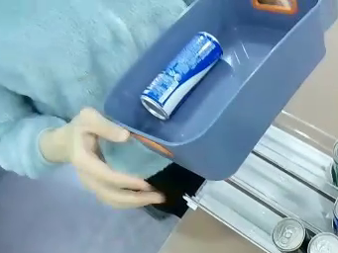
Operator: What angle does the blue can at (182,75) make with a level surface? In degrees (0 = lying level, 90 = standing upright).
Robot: 1°
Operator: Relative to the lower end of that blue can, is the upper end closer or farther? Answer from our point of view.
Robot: Farther
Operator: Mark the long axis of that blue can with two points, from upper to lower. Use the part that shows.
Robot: (215,38) and (150,113)
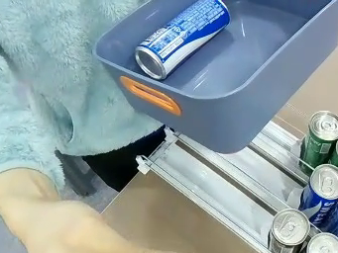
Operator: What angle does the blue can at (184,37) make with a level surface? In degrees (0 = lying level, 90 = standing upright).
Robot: 4°
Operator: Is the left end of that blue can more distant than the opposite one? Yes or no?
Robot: No
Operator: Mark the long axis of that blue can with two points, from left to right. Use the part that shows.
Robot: (141,68) and (228,8)
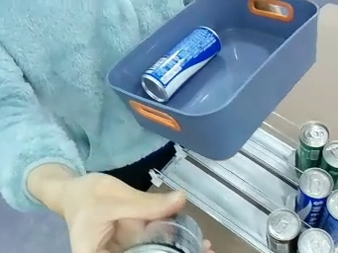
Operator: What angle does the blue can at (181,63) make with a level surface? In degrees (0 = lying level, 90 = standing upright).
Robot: 1°
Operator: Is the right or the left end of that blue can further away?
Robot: Right
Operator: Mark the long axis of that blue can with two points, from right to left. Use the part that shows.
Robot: (215,32) and (147,94)
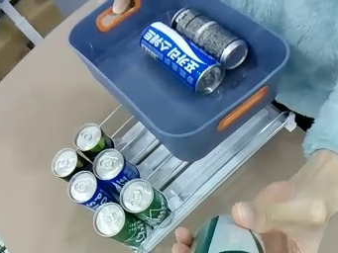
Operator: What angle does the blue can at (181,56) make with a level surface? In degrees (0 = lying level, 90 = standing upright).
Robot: 3°
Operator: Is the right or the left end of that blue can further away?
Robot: Left
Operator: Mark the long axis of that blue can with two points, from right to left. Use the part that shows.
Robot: (217,85) and (145,29)
